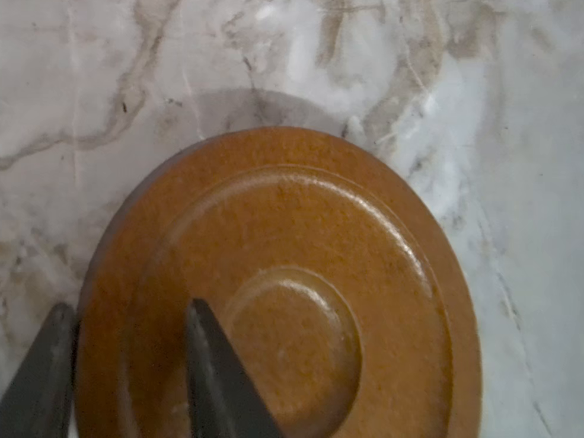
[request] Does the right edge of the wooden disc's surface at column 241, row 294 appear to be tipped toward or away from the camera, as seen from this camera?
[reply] Away from the camera
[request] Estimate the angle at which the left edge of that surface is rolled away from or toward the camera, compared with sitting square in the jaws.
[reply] Toward the camera by 10°
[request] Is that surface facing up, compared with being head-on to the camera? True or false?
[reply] False
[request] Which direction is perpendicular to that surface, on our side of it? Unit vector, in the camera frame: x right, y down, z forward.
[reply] [0.52, 0.11, -0.85]
